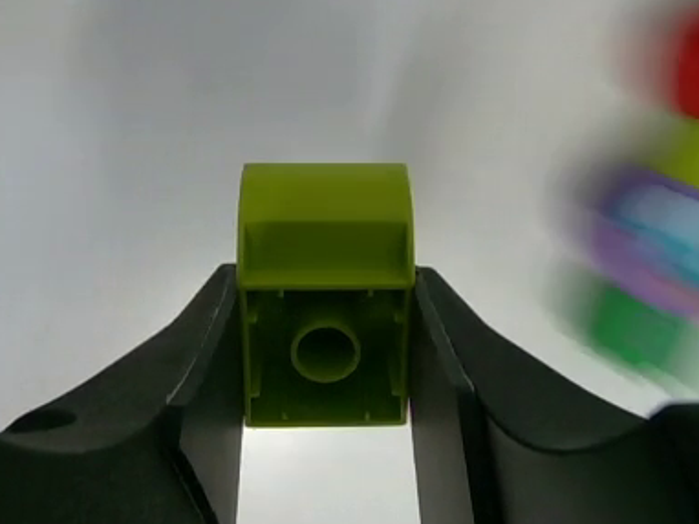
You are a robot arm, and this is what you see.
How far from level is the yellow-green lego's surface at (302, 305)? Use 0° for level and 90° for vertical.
6 degrees
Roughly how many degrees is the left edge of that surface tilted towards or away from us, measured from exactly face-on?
2 degrees towards
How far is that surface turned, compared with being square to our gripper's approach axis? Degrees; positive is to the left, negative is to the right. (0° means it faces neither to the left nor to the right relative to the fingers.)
-6
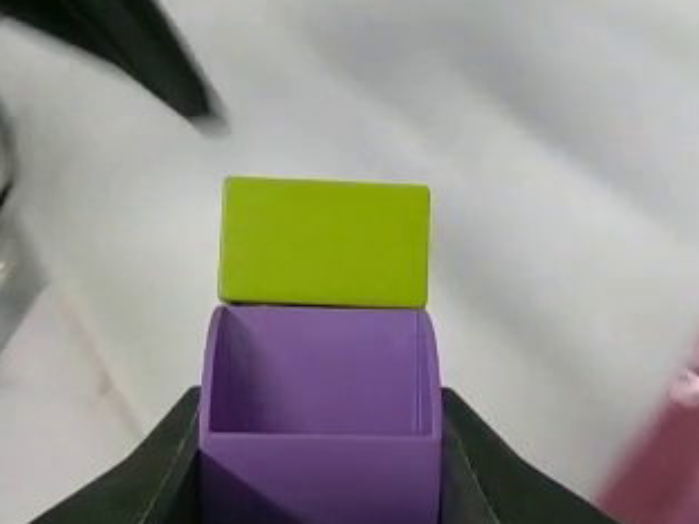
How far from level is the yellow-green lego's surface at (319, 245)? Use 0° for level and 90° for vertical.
41 degrees
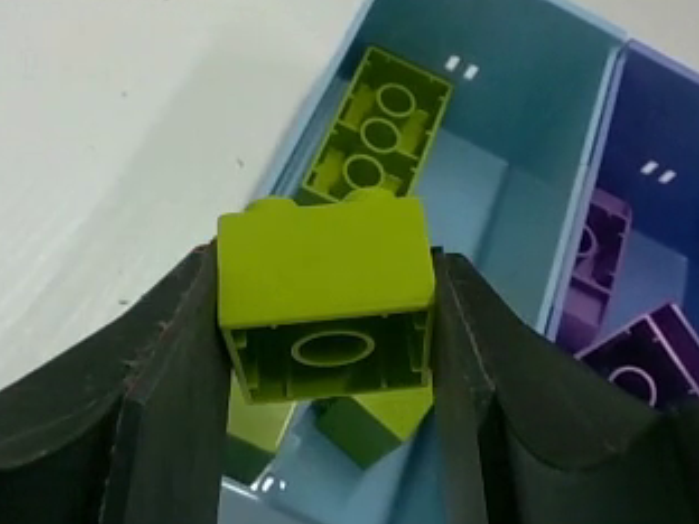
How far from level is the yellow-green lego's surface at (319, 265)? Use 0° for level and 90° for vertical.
19 degrees
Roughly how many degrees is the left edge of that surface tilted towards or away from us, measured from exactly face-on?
5 degrees away
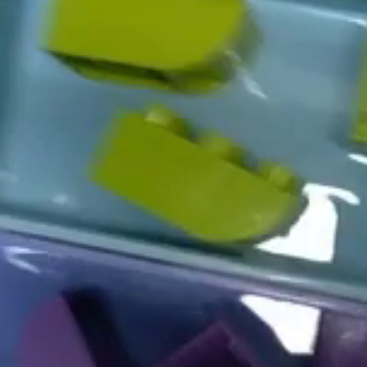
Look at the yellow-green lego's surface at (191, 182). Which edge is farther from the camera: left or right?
left
